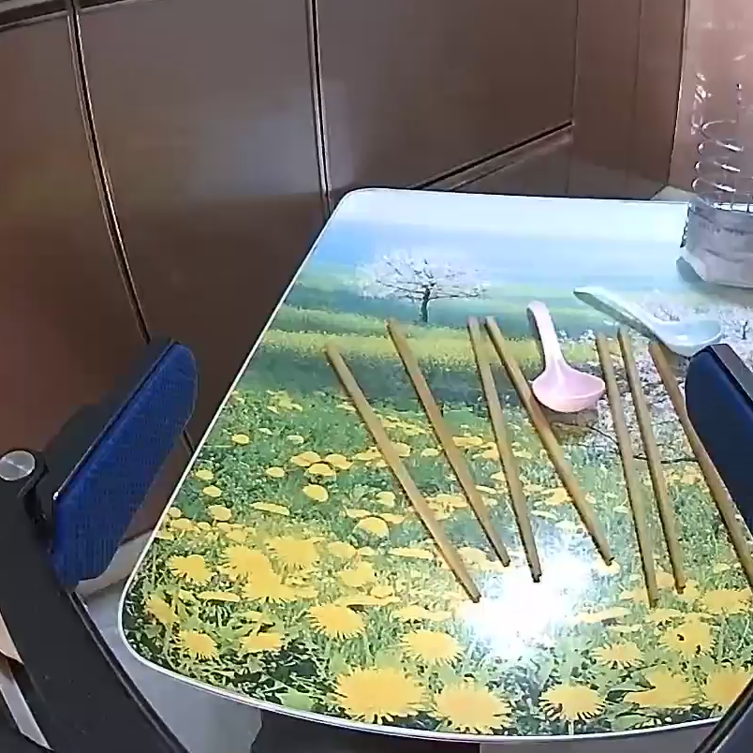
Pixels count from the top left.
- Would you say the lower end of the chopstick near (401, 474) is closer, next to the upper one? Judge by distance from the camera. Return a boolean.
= True
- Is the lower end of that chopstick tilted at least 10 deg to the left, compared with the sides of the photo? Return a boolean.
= False
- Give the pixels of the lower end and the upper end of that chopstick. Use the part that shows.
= (479, 599) and (329, 343)
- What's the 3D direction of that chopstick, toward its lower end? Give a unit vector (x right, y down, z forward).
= (0.36, 0.63, -0.69)
